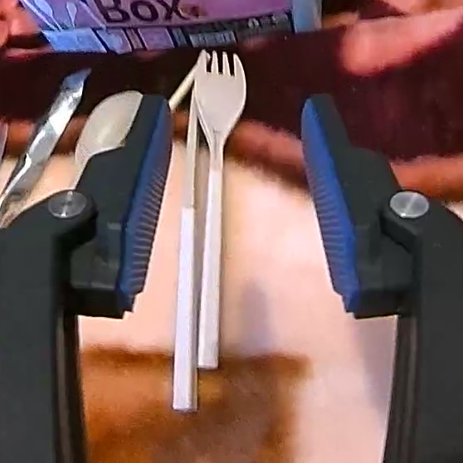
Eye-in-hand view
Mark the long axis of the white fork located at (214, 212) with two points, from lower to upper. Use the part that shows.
(207, 369) and (221, 53)
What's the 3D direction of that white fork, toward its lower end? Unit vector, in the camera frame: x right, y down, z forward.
(-0.02, 0.90, -0.44)
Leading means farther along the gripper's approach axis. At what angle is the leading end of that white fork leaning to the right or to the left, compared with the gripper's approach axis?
1° to the right.
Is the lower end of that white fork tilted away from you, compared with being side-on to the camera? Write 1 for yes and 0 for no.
0
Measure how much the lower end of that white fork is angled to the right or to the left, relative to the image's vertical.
3° to the left.
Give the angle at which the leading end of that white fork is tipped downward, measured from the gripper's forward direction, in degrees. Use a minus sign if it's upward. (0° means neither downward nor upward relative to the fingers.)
-20
